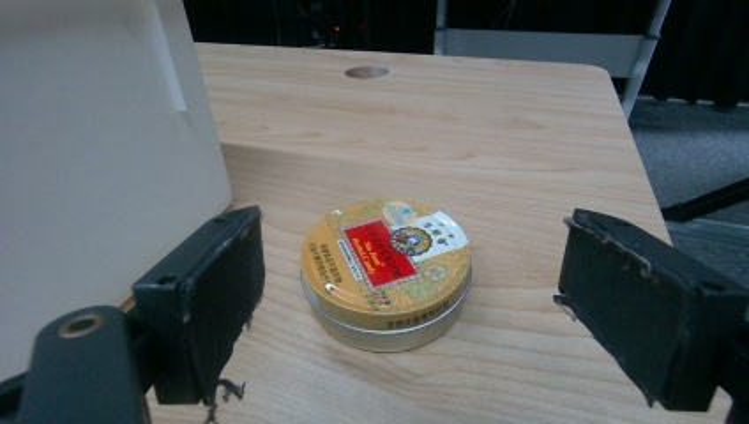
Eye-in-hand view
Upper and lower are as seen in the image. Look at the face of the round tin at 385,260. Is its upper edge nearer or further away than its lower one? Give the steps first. Normal (right, down, forward): (-0.03, -0.80, -0.60)
Result: further away
